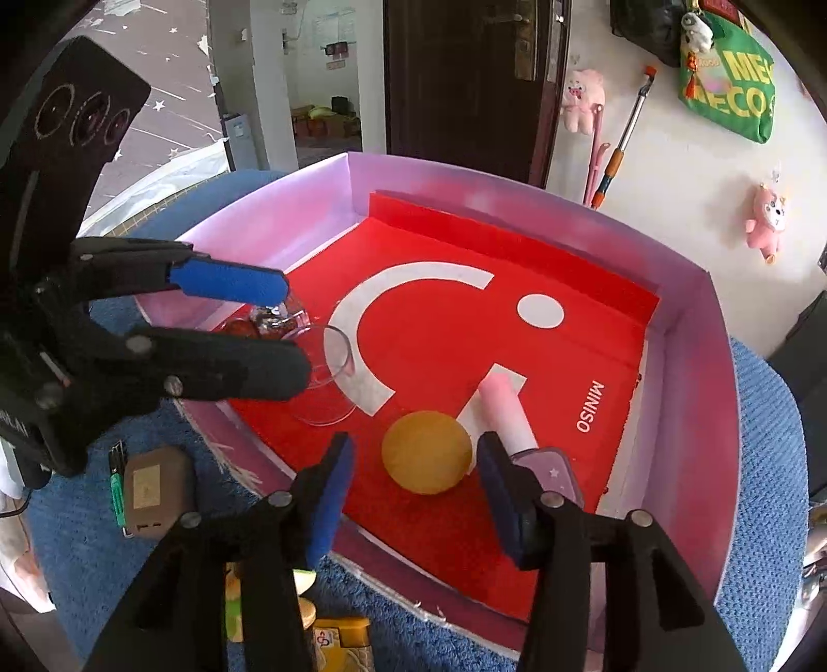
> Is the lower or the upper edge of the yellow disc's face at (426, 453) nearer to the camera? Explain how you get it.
Normal (right, down, forward): (-0.04, -0.64, -0.77)
Result: Lower.
